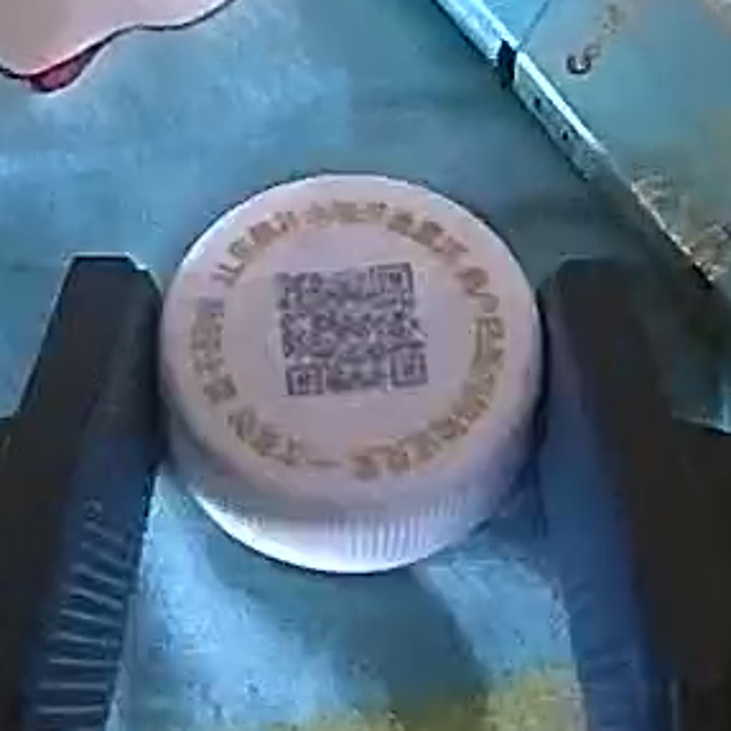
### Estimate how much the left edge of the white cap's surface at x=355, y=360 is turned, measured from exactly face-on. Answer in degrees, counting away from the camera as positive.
-1

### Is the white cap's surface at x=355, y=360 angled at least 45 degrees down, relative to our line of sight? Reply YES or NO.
NO

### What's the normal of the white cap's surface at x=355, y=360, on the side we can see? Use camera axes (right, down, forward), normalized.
(0.03, -0.38, -0.92)

